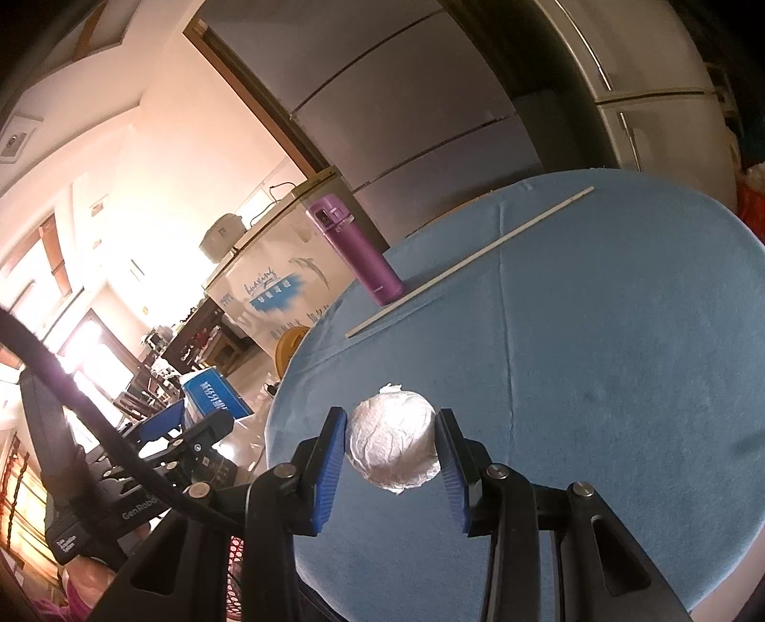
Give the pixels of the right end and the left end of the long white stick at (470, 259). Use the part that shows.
(594, 187) and (345, 336)
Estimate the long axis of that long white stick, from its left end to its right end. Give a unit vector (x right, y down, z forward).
(0.83, -0.52, -0.21)
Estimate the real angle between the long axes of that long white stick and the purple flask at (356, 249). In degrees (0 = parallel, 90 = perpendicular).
88°
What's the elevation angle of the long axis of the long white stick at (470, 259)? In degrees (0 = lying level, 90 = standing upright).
0°
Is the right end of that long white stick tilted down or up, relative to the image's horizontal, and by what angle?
31° up
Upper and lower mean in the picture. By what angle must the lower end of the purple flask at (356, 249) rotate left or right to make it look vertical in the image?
Turn it 35° left
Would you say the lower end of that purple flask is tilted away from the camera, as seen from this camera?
Yes
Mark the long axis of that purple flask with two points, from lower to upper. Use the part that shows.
(393, 301) and (319, 198)
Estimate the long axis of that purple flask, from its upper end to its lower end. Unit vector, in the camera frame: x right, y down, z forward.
(0.52, 0.71, 0.47)
